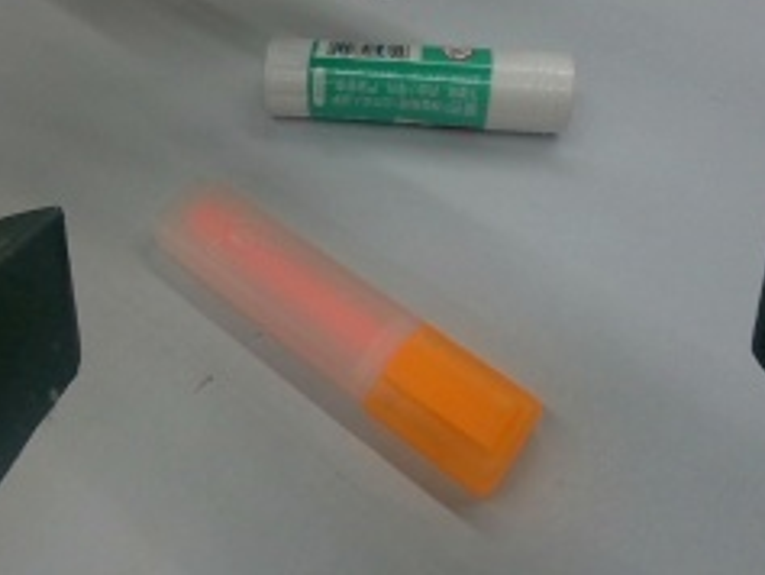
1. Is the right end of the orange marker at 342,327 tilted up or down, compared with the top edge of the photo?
down
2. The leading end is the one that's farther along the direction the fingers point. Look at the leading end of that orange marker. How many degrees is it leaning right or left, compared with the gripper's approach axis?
52° left
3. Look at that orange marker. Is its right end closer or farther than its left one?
closer
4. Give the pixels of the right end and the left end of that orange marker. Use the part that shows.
516,456 and 178,204
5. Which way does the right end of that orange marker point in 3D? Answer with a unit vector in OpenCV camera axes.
x=0.77, y=0.52, z=-0.36
